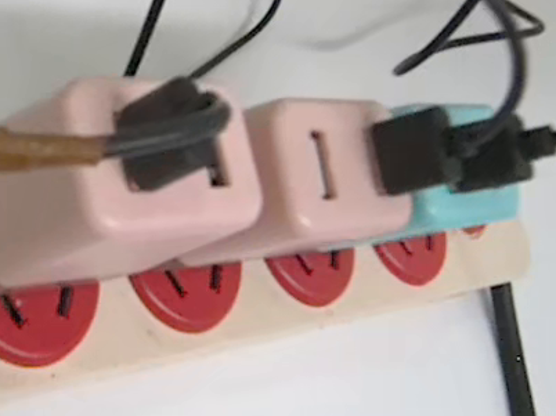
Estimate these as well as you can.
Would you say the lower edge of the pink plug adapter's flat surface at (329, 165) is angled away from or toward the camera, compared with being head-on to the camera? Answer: Toward
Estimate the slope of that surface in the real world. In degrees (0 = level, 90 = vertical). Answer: 10°
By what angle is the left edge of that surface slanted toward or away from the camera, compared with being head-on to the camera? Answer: Toward by 47°
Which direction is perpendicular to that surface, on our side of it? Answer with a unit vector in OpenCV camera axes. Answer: (0.68, -0.12, -0.72)
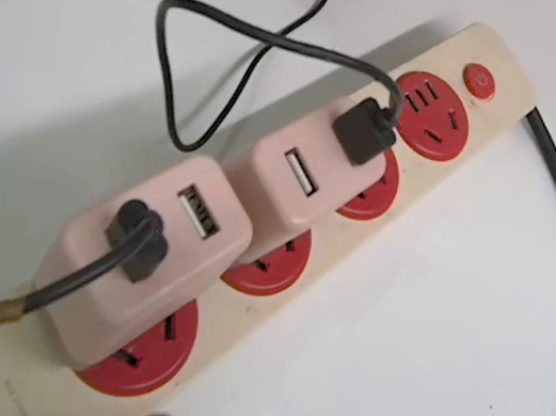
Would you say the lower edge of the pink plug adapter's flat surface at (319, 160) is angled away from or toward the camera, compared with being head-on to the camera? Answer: Toward
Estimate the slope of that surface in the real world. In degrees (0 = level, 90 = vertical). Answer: 6°
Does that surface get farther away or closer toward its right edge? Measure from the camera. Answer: Farther away
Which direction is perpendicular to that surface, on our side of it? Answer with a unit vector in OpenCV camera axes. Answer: (0.42, -0.25, -0.87)
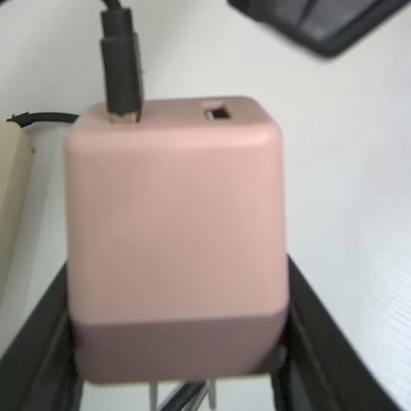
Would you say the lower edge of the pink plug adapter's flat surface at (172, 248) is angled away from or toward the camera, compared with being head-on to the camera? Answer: Away
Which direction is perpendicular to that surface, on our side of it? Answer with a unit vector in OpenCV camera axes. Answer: (0.08, 0.36, -0.93)
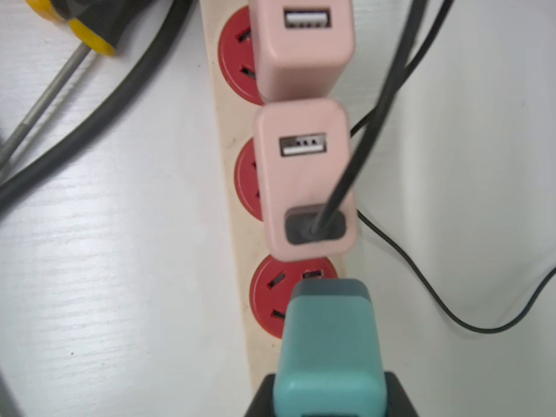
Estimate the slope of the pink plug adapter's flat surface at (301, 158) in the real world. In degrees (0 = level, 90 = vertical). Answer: 6°
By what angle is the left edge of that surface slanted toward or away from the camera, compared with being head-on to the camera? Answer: Toward by 4°
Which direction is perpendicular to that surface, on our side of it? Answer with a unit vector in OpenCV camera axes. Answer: (-0.01, 0.04, -1.00)
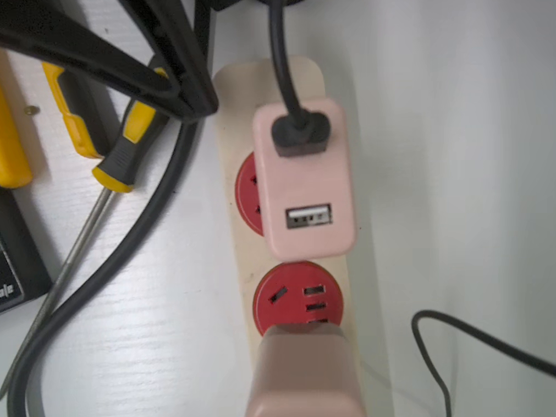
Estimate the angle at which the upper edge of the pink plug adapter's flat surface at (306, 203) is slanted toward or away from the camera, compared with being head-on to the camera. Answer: Toward by 5°
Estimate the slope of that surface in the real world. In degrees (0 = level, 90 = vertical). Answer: 4°
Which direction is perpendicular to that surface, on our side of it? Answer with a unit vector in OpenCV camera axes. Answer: (-0.01, 0.10, -0.99)
